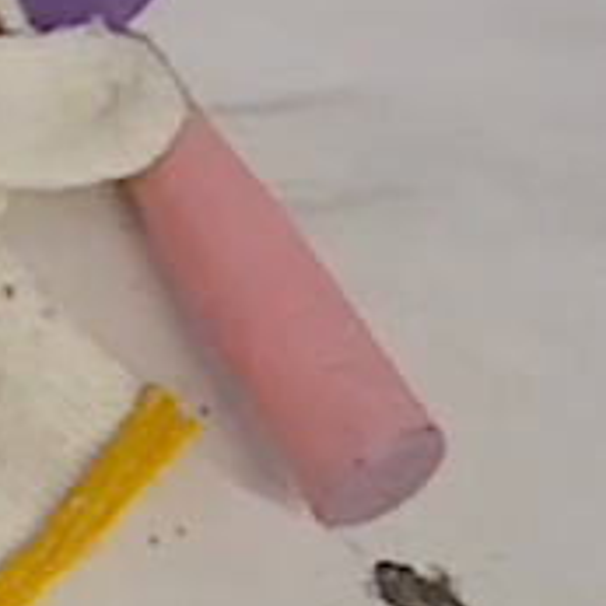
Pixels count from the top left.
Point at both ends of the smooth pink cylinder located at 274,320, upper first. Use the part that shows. 155,138 and 395,505
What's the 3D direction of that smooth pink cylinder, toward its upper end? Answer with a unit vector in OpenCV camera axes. x=-0.50, y=-0.73, z=0.46
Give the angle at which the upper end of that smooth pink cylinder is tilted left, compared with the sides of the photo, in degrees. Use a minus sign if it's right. 33
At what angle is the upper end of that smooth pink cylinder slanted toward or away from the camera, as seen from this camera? Away by 28°
